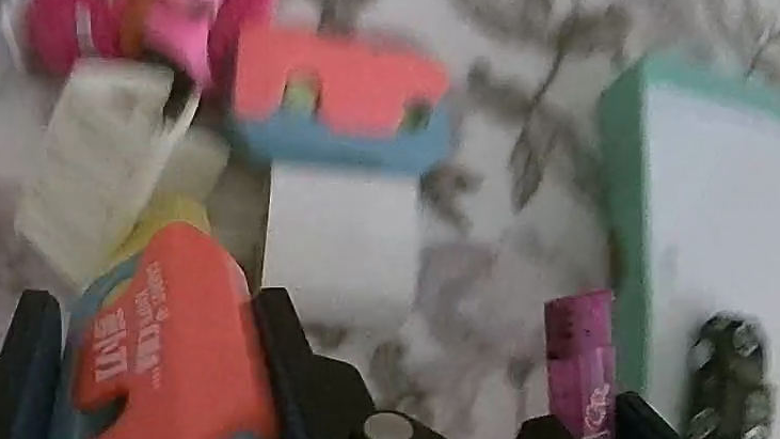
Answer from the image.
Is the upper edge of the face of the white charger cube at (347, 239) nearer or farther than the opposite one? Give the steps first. Normal (right, down, forward): [0.39, -0.21, -0.90]
Result: Farther
